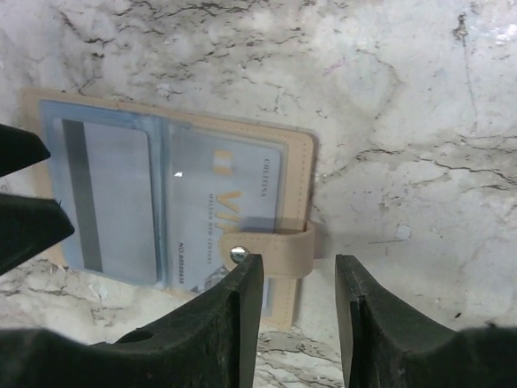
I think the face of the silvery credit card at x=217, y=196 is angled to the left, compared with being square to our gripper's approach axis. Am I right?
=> Yes.
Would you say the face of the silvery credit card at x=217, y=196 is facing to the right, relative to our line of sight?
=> No.
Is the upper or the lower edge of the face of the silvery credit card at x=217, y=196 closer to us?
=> The upper edge.
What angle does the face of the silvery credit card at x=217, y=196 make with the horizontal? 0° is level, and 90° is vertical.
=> 6°.
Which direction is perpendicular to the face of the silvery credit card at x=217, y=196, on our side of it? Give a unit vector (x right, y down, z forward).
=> [-0.41, 0.19, -0.89]
